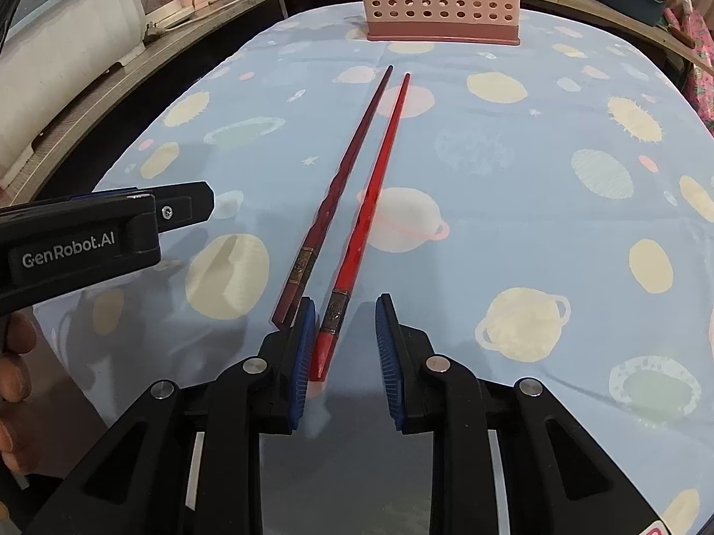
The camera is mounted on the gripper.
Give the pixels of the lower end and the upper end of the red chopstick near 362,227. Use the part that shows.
312,381 and 408,73
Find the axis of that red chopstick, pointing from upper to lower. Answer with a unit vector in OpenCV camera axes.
(-0.26, 0.86, -0.44)
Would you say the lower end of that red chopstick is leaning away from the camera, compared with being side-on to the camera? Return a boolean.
false
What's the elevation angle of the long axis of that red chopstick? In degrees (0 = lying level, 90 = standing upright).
0°
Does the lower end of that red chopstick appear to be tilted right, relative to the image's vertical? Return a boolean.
false
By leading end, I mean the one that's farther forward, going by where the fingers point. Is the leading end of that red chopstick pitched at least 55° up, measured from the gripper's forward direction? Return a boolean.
false
